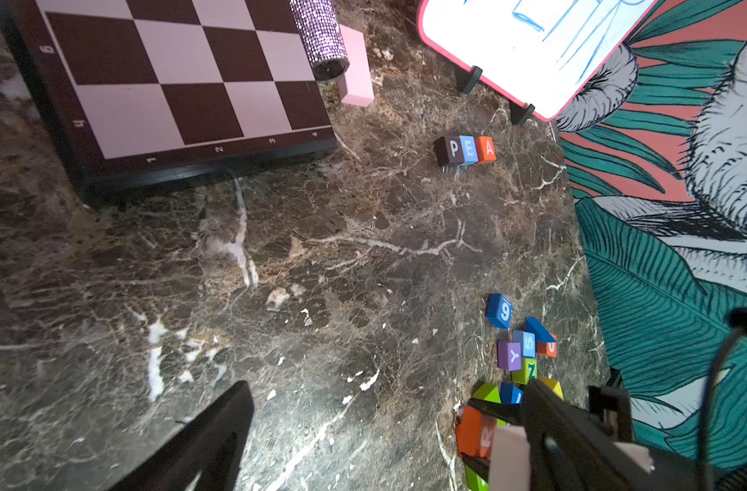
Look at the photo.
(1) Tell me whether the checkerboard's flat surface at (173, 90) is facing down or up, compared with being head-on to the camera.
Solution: up
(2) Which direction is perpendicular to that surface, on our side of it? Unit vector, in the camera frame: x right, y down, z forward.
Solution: [0.57, -0.11, -0.81]
